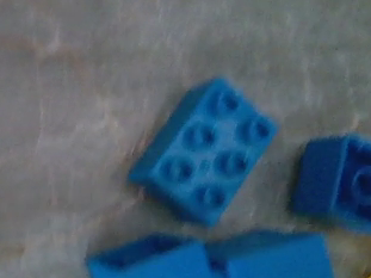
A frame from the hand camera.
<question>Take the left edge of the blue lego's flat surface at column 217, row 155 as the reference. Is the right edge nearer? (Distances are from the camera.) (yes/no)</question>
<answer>no</answer>
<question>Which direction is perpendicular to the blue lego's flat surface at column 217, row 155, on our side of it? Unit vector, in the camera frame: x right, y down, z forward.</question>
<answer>(0.50, -0.12, -0.86)</answer>
